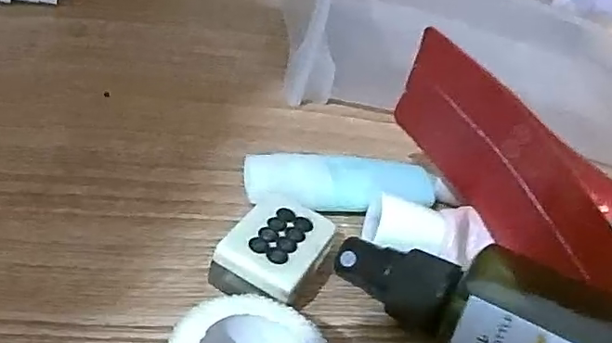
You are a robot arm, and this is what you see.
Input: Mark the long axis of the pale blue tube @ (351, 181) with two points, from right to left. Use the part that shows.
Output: (458, 186) and (243, 178)
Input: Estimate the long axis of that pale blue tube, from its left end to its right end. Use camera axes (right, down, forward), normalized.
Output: x=0.92, y=0.03, z=0.39
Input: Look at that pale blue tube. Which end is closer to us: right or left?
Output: the left end
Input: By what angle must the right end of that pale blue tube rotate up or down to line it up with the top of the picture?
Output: turn it up by 2°
